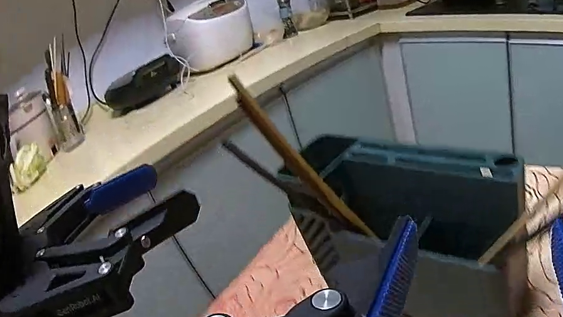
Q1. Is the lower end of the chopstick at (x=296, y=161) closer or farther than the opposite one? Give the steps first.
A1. Ends: lower (x=372, y=239); upper (x=226, y=78)
Axis, upper to lower (right, down, forward): (0.65, 0.67, 0.36)
Result: farther

